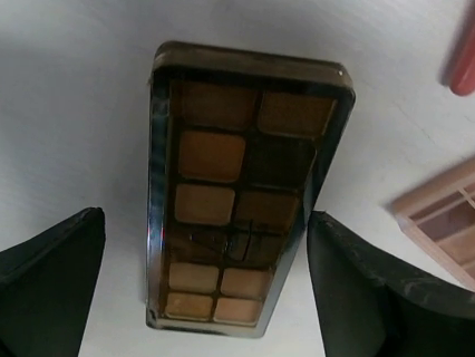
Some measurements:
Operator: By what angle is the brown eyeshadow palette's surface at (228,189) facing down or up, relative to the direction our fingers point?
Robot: 8° up
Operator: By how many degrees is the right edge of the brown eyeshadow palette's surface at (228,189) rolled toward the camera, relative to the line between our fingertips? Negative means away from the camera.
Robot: 2
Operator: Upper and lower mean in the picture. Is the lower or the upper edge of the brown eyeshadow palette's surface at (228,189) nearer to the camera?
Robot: upper
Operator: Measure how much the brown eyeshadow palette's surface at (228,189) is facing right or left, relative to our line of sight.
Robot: 2° left
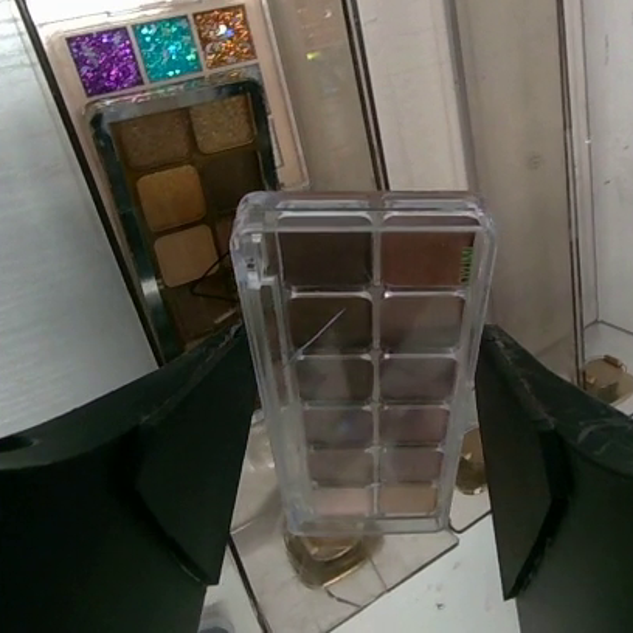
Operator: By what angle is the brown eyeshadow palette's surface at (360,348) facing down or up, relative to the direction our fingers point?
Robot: 16° up
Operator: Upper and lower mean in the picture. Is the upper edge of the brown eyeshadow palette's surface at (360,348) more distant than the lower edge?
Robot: no
